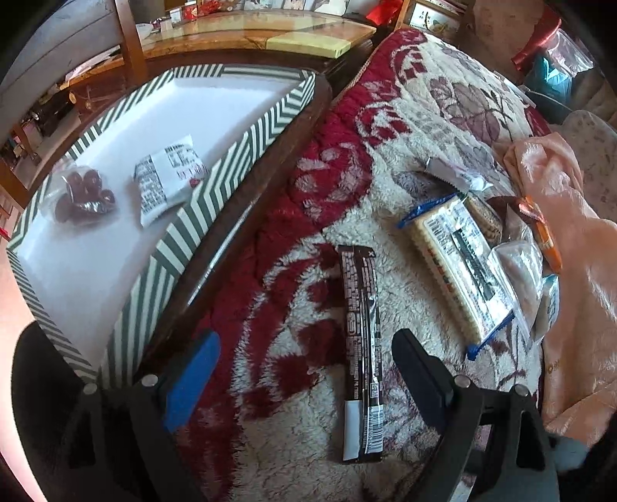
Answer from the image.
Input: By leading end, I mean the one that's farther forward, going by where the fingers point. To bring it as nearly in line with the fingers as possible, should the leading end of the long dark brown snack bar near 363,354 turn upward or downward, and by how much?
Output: turn it 51° down
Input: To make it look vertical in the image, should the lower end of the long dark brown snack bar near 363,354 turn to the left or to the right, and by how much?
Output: turn it 1° left
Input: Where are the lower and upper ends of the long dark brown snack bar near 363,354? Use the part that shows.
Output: 360,463 and 358,243
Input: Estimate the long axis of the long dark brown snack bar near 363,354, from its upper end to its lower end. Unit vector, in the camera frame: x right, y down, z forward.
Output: [-0.02, 0.89, -0.45]
